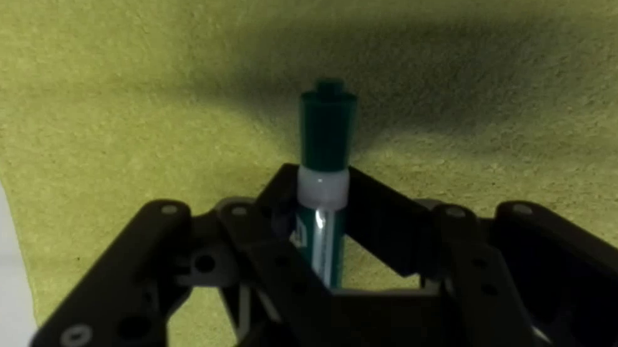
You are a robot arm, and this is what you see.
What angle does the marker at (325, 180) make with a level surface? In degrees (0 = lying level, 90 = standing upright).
6 degrees
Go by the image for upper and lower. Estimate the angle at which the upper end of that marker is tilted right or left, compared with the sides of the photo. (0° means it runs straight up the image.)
3 degrees right
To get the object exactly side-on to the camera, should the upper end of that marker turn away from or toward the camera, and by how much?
Turn it 19 degrees away from the camera
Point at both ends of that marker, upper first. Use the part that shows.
(329, 79) and (320, 287)
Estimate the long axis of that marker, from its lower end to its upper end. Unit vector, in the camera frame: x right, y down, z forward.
[0.04, -0.95, -0.31]
